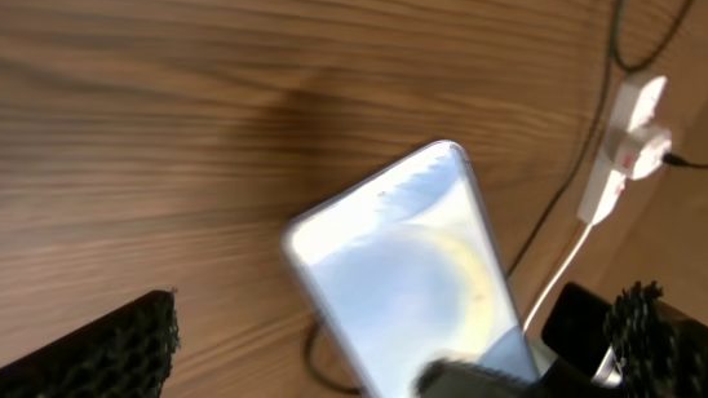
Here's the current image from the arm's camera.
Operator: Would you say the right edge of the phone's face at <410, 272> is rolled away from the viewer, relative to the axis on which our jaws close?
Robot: Yes.
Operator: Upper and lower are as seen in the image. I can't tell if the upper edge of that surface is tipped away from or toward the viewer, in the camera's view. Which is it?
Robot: Toward.
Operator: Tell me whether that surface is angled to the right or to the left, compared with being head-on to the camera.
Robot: Right.
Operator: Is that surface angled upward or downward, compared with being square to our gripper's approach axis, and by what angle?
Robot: 13 degrees up.
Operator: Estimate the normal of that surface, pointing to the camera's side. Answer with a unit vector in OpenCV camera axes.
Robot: [0.27, 0.28, -0.92]
